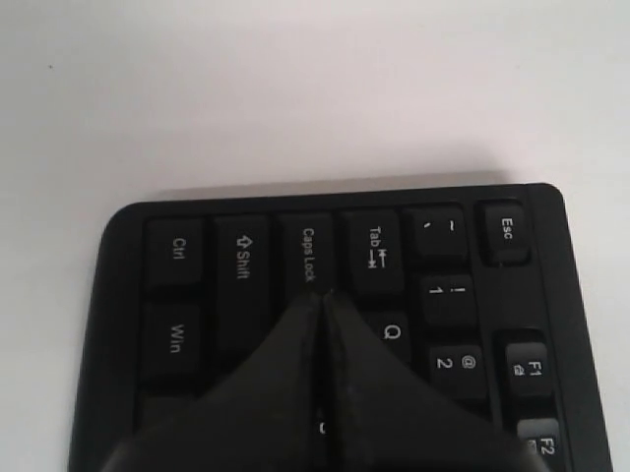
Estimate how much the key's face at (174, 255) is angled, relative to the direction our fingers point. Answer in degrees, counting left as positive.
10
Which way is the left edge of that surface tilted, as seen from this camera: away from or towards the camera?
Away.
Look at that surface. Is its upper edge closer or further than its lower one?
Further.
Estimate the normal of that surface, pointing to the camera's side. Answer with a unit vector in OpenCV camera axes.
(-0.11, -0.26, -0.96)
